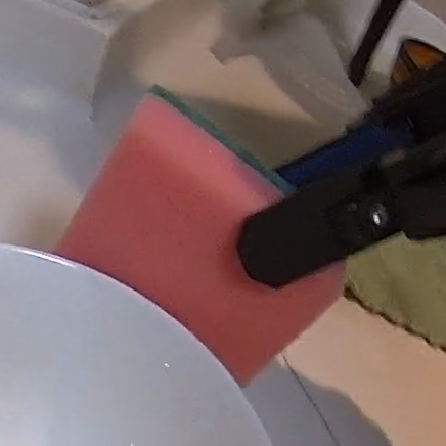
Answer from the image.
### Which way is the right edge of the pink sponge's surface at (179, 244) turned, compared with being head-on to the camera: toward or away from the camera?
toward

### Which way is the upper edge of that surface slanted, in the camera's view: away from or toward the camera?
toward

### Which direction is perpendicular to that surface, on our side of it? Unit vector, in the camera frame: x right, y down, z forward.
(-0.19, 0.31, -0.93)

